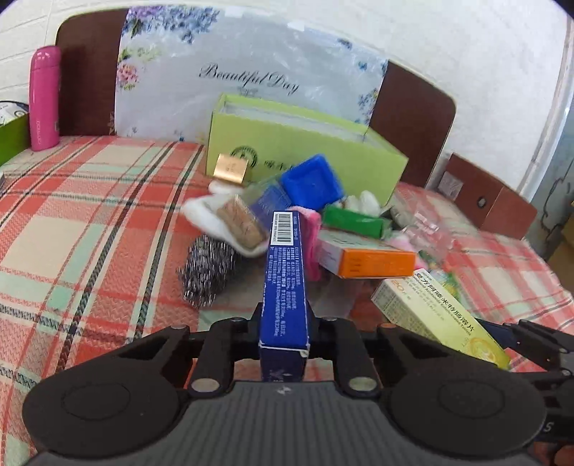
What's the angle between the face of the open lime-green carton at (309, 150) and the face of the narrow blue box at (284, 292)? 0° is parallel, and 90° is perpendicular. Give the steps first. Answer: Normal (right, down, forward): x=0.11, y=0.64, z=-0.76
Other normal: x=0.00, y=-0.86, z=-0.51
Result: 81 deg
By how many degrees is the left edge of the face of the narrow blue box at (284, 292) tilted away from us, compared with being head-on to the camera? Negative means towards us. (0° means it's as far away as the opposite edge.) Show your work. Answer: Normal (right, down, forward): x=0.00, y=-0.86, z=-0.51
Result: 0
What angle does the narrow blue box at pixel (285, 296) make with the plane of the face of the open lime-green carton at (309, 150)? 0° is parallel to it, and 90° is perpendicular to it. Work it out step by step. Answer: Ends: lower (285, 381); upper (285, 210)
Axis, upper to lower (right, down, forward): x=0.00, y=0.53, z=-0.85
Other normal: x=0.11, y=0.64, z=-0.76
Result: 80 deg
